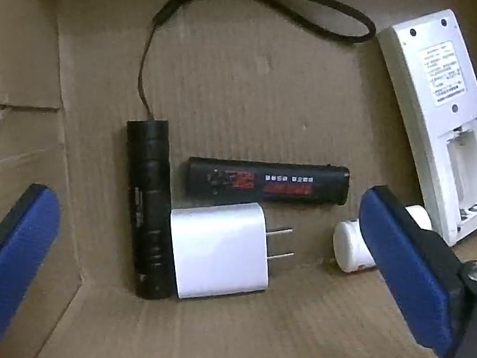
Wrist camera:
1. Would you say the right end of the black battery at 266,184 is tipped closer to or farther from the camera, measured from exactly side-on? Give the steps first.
Ends: right 349,186; left 184,178
Axis, left to right (right, down, forward): [0.99, 0.06, 0.11]
Result: farther from the camera
